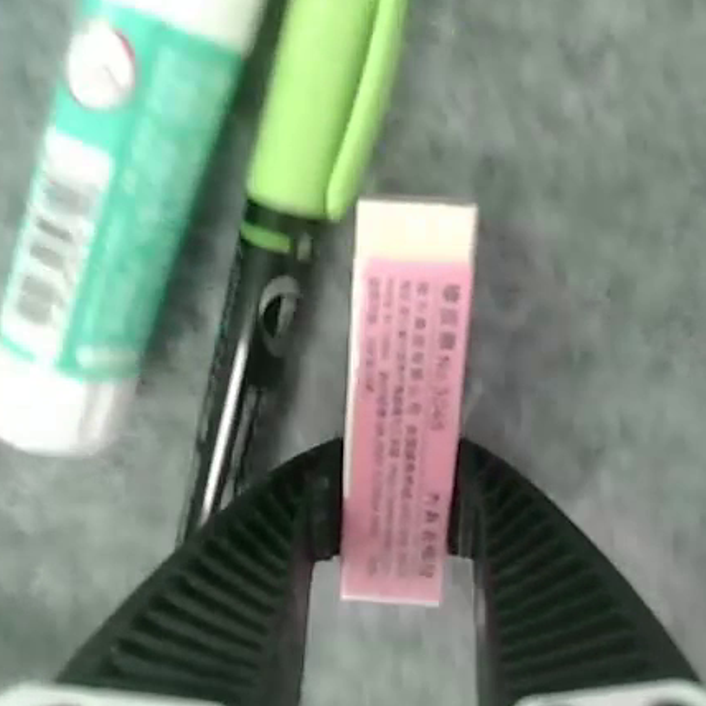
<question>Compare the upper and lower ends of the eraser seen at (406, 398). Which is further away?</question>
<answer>Lower.</answer>
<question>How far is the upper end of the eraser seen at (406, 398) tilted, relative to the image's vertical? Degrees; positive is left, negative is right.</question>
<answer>-5</answer>
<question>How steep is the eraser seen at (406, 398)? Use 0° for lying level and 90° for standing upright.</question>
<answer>4 deg.</answer>
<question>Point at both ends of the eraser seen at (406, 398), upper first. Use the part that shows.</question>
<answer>(424, 200) and (387, 603)</answer>
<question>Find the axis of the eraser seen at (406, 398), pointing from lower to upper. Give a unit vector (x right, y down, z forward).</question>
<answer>[0.06, -0.94, -0.35]</answer>
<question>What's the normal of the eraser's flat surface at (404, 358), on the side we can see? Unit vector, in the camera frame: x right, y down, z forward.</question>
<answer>[-0.15, 0.34, -0.93]</answer>
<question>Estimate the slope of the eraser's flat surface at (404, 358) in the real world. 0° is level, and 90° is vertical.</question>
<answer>5 deg.</answer>
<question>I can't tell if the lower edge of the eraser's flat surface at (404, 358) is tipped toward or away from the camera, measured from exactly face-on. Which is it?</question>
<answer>Away.</answer>
